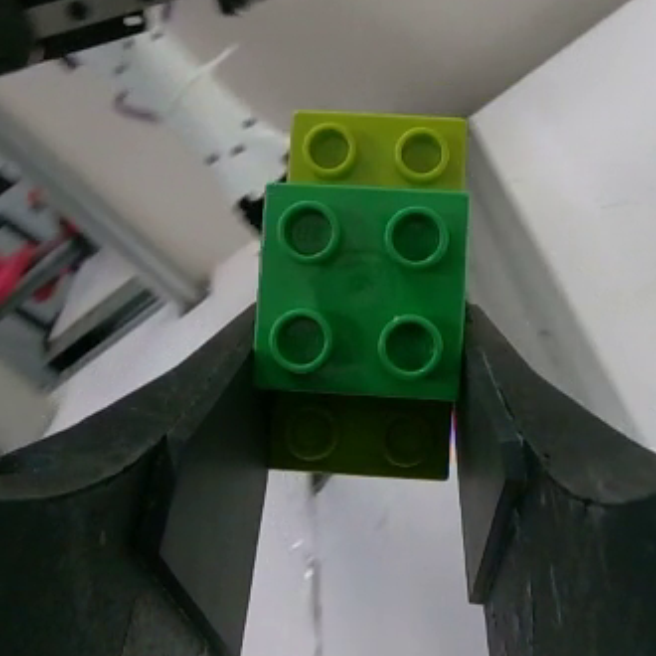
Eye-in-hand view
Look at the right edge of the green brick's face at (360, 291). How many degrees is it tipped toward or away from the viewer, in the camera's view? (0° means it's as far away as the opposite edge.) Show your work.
Normal (right, down, forward): [-0.10, 0.00, -1.00]
Result: 3° toward
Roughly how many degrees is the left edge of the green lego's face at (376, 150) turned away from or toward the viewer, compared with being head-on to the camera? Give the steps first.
Normal (right, down, forward): [-0.09, -0.08, -0.99]
Result: 2° away
